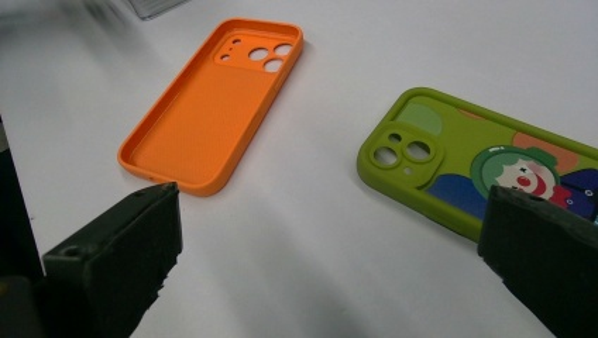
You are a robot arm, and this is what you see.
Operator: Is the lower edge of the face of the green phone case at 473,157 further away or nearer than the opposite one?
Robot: nearer
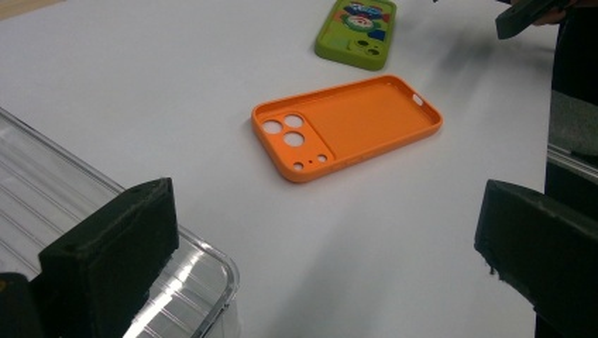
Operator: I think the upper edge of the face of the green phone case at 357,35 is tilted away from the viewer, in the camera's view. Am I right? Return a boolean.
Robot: true
